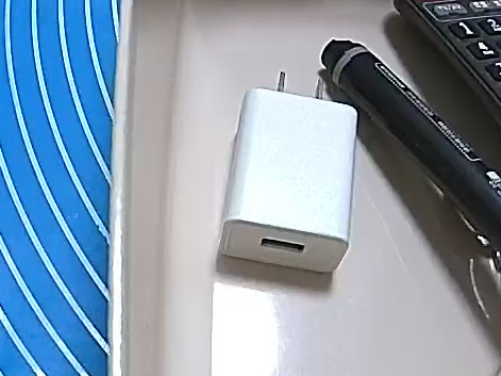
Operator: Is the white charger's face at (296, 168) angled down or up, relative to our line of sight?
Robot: Up.
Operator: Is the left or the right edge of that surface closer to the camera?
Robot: The left edge.
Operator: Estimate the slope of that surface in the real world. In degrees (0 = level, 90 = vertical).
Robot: 1°.
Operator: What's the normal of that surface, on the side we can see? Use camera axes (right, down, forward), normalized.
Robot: (0.12, -0.48, -0.87)
